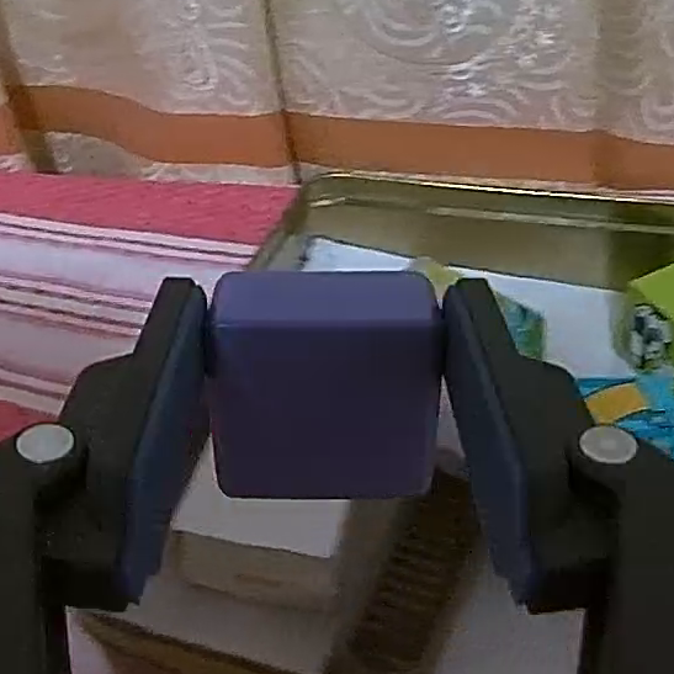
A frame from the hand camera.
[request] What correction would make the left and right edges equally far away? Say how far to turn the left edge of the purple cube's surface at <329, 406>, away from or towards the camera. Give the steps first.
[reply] Normal (right, down, forward): x=0.02, y=0.54, z=-0.84
Result: turn it 1° away from the camera
